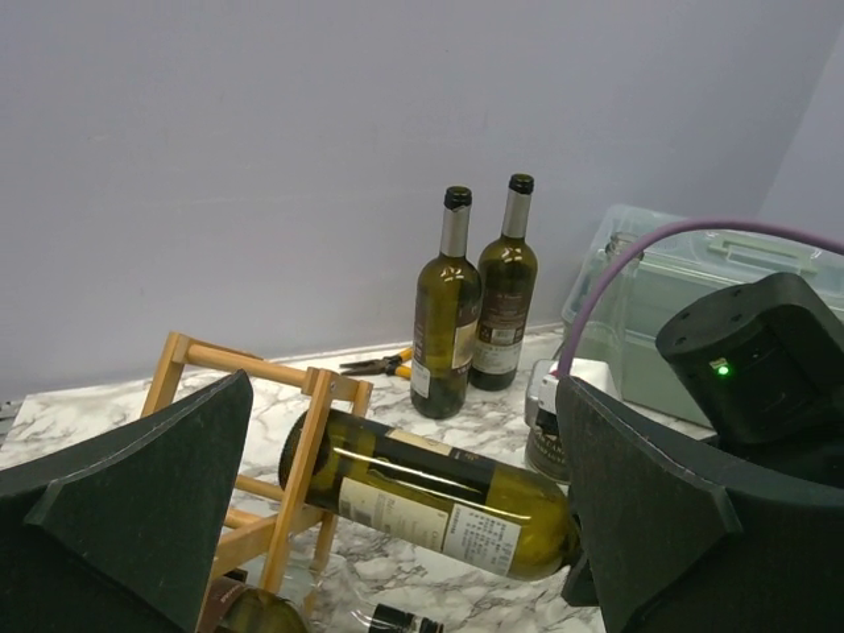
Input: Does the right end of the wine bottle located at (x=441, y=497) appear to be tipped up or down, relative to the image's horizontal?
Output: Down
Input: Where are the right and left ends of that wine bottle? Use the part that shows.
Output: (x=577, y=550) and (x=314, y=447)
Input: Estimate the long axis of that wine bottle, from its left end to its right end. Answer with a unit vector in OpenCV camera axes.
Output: x=0.93, y=0.29, z=-0.24
